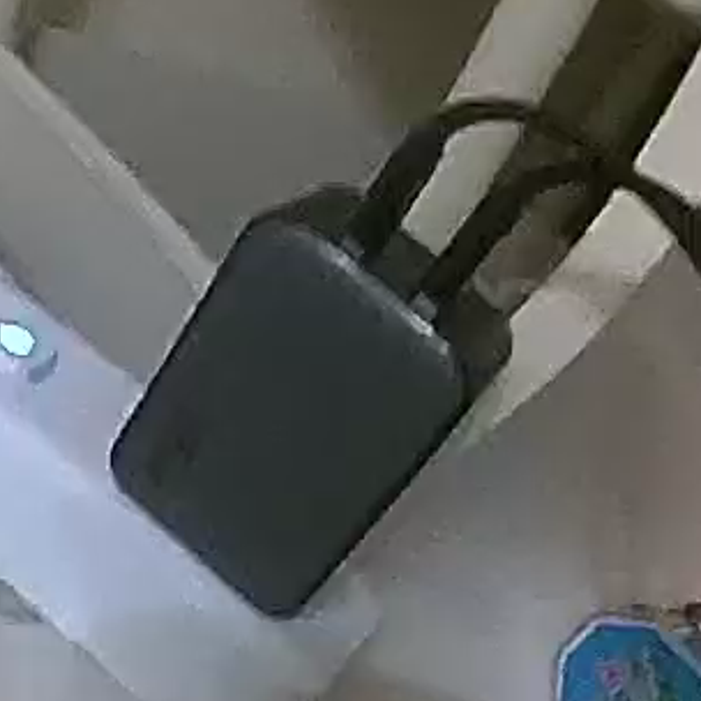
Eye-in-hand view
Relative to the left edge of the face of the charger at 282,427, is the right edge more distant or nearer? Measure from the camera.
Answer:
nearer
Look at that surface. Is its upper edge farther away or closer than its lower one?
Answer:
closer
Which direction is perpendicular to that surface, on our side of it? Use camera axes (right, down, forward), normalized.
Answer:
[-0.30, 0.26, -0.92]
